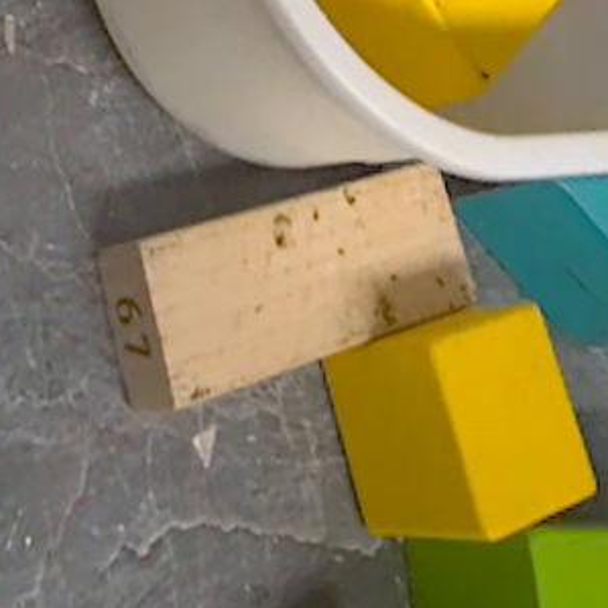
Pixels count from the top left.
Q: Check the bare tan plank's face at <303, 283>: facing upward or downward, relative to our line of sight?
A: Up.
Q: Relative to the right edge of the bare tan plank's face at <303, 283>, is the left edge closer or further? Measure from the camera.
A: Closer.
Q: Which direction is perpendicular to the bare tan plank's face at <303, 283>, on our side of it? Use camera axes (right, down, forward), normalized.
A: (0.65, -0.12, -0.75)
